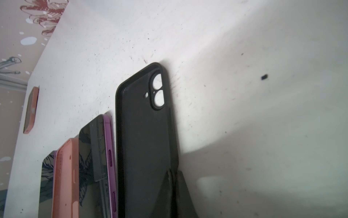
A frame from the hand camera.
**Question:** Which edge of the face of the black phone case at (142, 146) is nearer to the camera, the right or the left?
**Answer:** Right.

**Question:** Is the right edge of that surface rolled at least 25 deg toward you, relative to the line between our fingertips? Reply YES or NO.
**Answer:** YES

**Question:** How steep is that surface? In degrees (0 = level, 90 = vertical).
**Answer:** 2 deg.

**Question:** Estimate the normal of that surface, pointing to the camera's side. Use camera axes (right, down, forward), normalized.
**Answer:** (-0.55, -0.14, -0.82)

